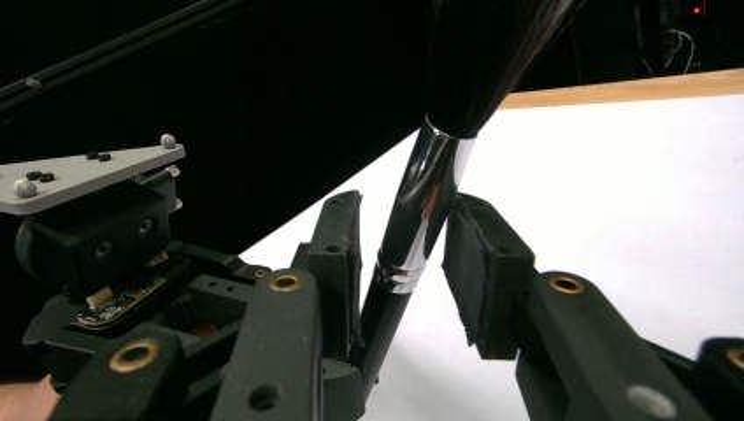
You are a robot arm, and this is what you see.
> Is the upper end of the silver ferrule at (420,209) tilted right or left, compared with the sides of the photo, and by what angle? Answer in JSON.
{"direction": "right", "degrees": 21}
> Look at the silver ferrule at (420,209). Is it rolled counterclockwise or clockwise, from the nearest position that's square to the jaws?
Clockwise
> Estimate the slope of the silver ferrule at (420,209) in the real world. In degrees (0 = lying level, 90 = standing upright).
49°
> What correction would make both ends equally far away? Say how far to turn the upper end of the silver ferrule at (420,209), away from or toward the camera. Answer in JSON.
{"turn": "away", "degrees": 28}
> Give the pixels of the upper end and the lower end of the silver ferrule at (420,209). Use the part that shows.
(452,126) and (388,290)
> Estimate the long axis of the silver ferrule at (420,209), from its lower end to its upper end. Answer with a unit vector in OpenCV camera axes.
[0.26, -0.83, -0.49]
